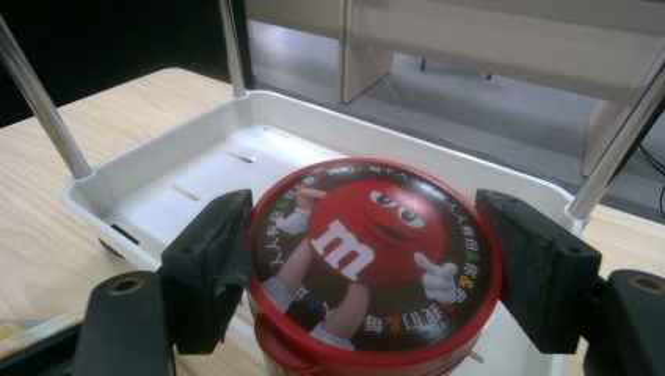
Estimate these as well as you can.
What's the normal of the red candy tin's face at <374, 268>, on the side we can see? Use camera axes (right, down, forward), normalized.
x=0.05, y=-0.69, z=-0.72
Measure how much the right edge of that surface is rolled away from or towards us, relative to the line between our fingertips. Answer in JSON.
{"direction": "away", "degrees": 2}
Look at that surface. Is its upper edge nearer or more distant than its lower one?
more distant
